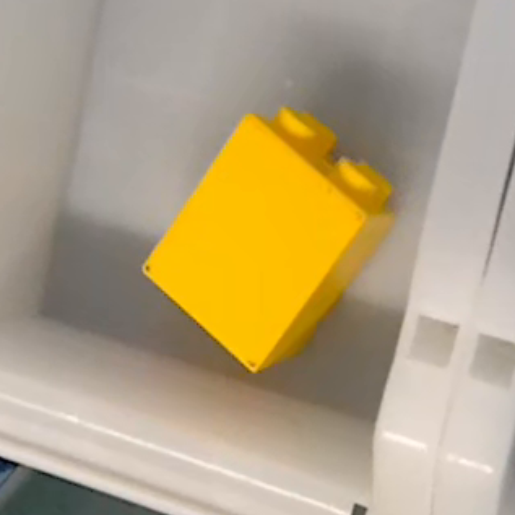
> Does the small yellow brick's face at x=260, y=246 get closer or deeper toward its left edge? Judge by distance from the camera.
Deeper
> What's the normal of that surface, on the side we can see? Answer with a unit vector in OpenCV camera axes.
[-0.32, 0.01, -0.95]
